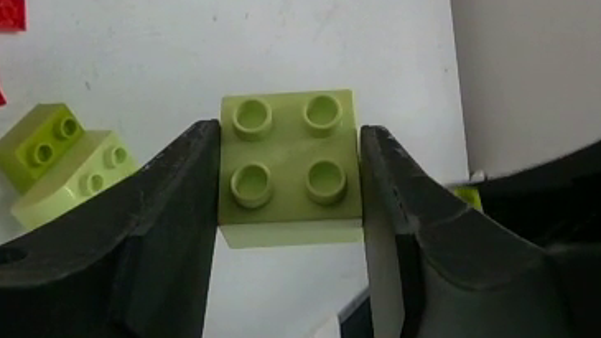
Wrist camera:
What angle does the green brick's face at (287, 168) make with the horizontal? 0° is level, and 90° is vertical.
60°
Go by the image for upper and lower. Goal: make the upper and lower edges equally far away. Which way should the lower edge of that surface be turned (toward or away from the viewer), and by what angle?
turn it 23° away from the viewer
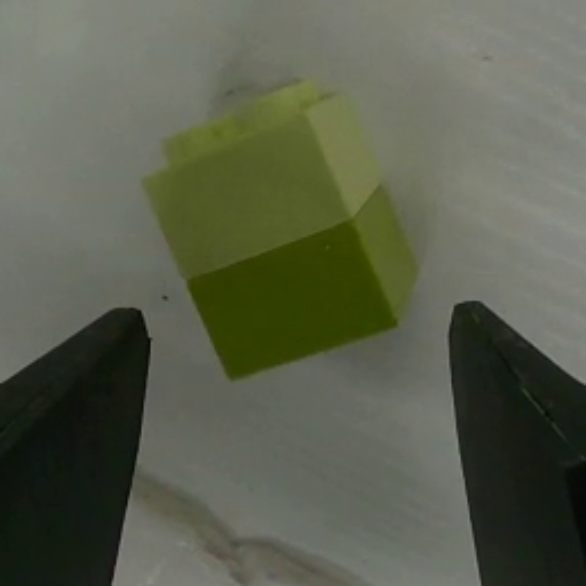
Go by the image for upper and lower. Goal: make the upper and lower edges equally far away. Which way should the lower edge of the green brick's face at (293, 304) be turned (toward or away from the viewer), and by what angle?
turn it 21° toward the viewer
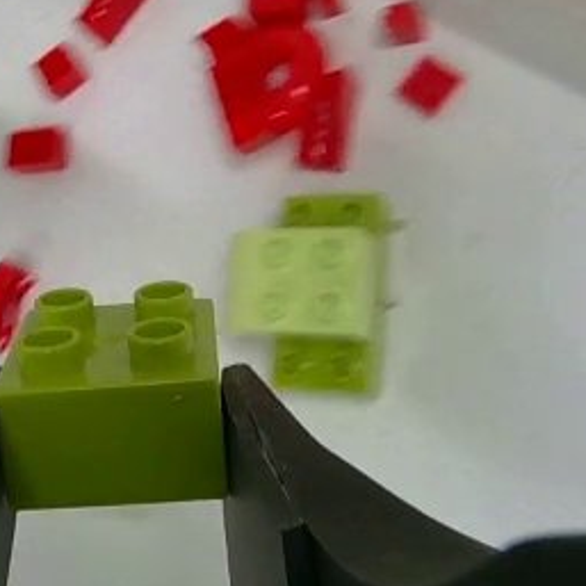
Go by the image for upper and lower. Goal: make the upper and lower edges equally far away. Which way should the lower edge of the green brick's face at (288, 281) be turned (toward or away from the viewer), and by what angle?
turn it 12° away from the viewer
